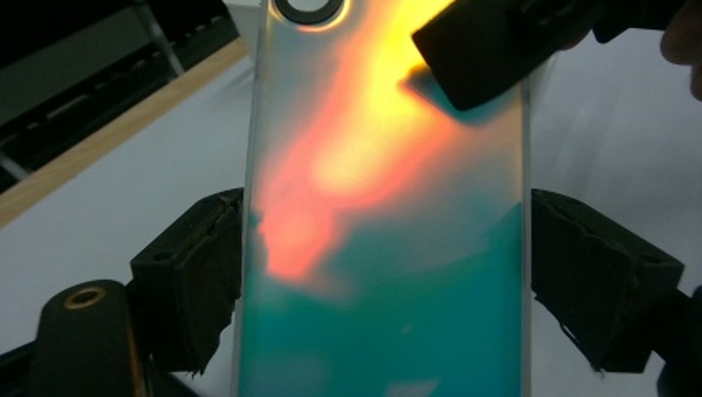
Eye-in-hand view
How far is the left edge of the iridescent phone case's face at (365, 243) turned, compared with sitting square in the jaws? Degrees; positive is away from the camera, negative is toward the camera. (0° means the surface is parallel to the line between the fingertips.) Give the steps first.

Normal (right, down, forward): [-0.01, -0.09, -1.00]
Line between the fingertips: [1.00, 0.00, 0.00]
Result: 1

